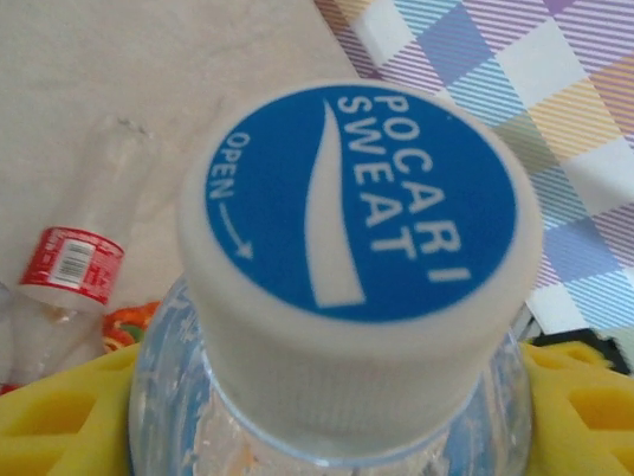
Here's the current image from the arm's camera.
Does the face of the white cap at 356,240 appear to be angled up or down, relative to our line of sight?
up

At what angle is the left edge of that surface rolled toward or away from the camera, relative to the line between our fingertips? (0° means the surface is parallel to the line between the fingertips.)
toward by 2 degrees

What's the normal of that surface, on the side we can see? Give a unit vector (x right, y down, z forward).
[0.01, -0.61, -0.79]

